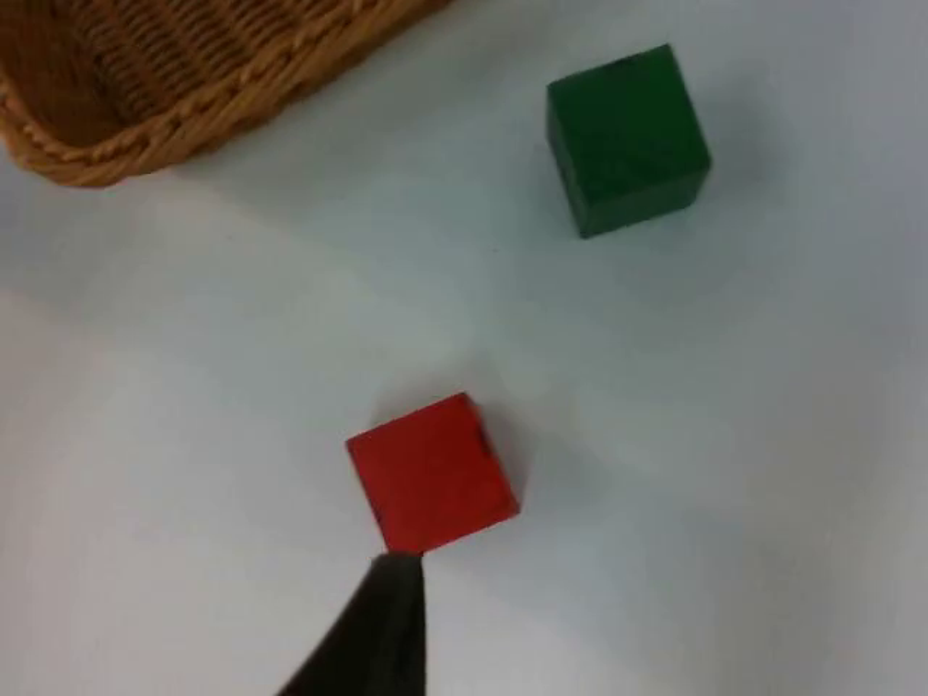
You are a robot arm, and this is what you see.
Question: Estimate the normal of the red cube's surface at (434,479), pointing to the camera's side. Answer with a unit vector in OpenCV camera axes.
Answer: [-0.11, -0.14, -0.98]

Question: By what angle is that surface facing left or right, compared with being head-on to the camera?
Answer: left by 8 deg

